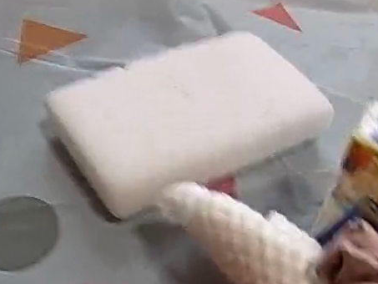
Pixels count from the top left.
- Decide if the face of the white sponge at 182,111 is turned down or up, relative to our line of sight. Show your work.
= Normal (right, down, forward): x=0.09, y=-0.69, z=-0.72
Result: up
